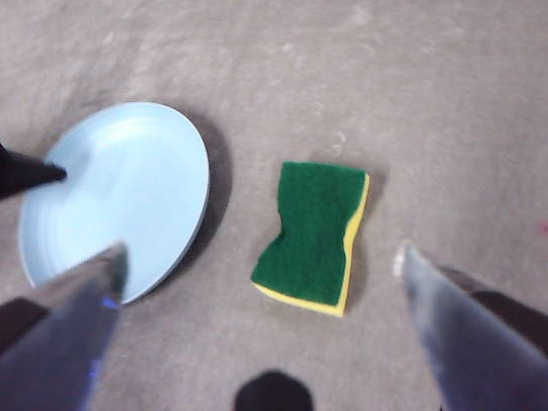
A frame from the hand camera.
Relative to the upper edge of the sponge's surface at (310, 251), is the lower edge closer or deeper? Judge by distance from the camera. closer
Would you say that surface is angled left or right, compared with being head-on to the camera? left
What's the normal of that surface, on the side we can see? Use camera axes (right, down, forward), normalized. (-0.35, -0.31, -0.88)
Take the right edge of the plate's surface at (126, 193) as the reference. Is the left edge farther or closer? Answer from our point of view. farther
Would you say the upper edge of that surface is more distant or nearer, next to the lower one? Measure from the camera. more distant
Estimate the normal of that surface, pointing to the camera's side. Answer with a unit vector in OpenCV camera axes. (-0.35, -0.34, -0.87)
